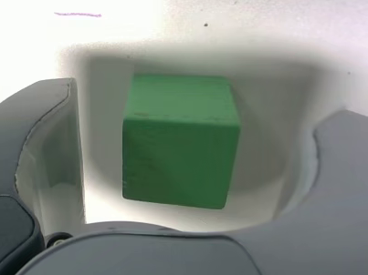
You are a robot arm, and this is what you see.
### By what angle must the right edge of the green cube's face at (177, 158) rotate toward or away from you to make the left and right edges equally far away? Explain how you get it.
Normal (right, down, forward): x=0.03, y=0.52, z=-0.85
Result: 0°

